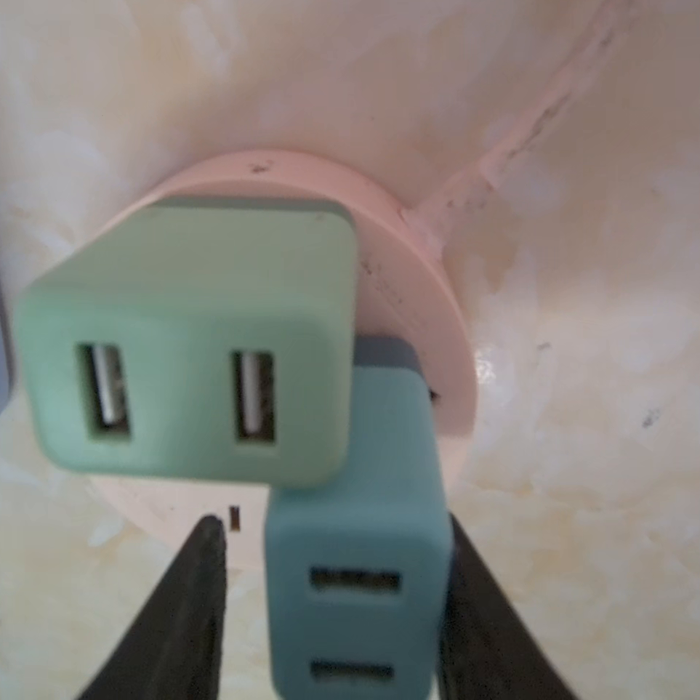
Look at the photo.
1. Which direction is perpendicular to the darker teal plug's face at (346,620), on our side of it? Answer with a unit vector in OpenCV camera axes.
x=-0.01, y=0.50, z=-0.87
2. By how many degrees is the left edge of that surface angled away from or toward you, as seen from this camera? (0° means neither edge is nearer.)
Away by 2°.
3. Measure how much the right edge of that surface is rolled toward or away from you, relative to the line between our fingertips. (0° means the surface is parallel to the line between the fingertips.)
Toward by 4°.
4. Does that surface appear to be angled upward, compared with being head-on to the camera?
No.
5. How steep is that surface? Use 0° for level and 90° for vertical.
1°.
